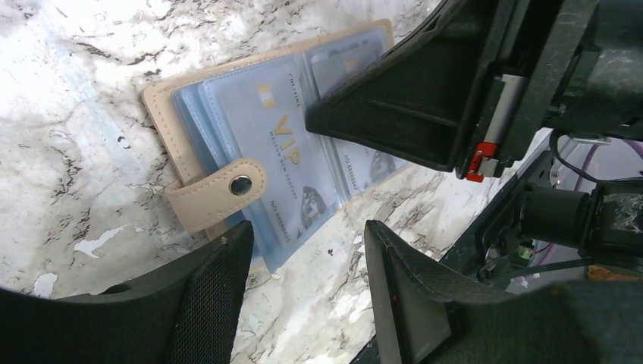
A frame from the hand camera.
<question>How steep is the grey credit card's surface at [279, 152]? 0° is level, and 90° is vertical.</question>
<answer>4 deg</answer>
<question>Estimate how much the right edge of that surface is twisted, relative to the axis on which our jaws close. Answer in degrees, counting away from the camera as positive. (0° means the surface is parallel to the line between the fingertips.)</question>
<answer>41</answer>
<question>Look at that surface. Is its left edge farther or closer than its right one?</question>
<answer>closer</answer>
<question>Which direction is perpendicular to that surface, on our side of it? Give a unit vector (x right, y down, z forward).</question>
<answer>x=0.66, y=0.09, z=-0.75</answer>
